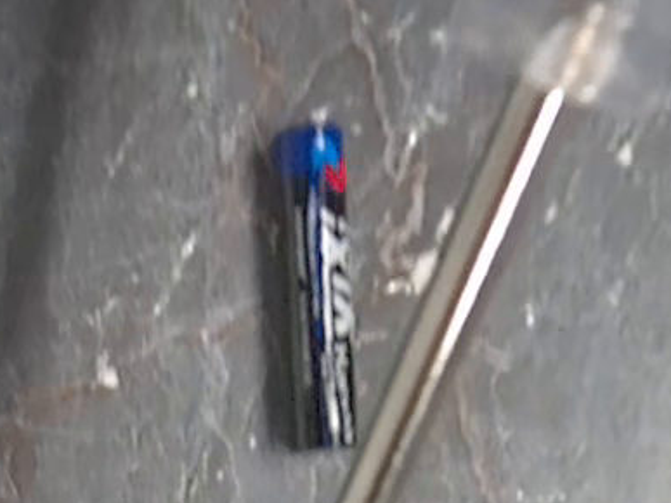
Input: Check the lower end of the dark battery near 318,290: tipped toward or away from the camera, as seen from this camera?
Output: toward
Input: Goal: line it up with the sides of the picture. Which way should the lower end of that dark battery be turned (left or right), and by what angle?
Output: turn it 3 degrees left
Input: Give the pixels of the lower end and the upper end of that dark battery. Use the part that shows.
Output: 327,450 and 308,122
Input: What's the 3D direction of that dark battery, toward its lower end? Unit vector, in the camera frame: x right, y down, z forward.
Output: [0.09, 0.98, -0.20]
